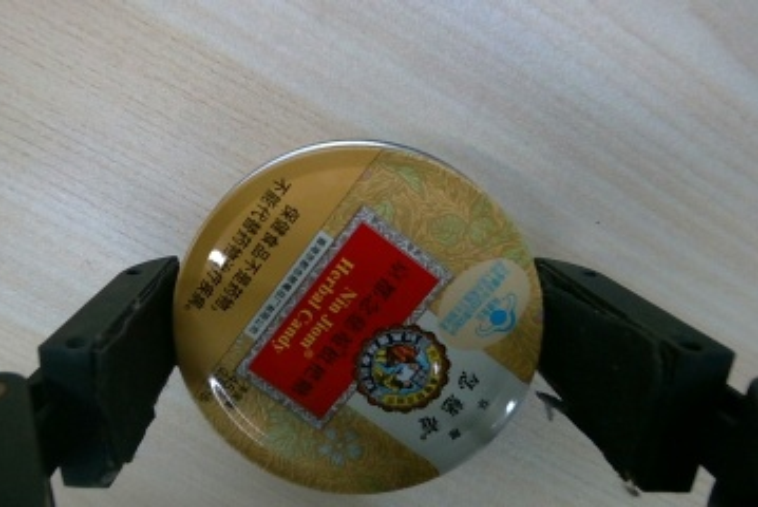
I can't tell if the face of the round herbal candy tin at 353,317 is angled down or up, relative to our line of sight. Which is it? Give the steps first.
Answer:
Normal (right, down, forward): [0.10, 0.20, -0.97]
Result: Down.
